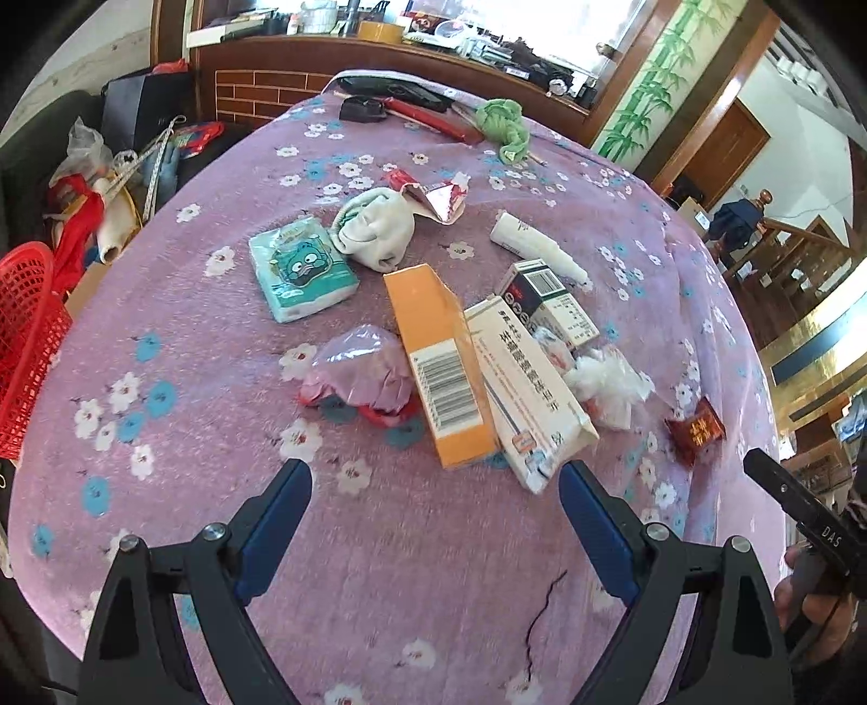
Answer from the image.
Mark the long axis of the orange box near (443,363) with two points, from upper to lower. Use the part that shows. (413,265) and (473,461)
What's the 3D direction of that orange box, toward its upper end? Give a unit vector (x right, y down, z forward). [-0.26, -0.89, 0.37]
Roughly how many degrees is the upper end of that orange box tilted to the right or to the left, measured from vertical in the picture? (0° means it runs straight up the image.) 17 degrees to the left
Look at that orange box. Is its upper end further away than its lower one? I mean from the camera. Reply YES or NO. YES
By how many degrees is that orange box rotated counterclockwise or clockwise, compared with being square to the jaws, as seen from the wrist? 19 degrees counterclockwise
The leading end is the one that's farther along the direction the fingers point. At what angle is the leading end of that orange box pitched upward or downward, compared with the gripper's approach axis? 55 degrees upward
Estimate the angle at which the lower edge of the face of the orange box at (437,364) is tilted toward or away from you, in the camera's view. 17 degrees toward me
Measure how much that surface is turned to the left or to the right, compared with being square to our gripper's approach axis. 12 degrees to the left
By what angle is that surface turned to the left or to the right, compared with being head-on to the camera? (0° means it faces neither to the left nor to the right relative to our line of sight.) 9 degrees to the left
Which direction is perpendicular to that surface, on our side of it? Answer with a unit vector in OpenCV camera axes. [-0.16, -0.32, -0.93]
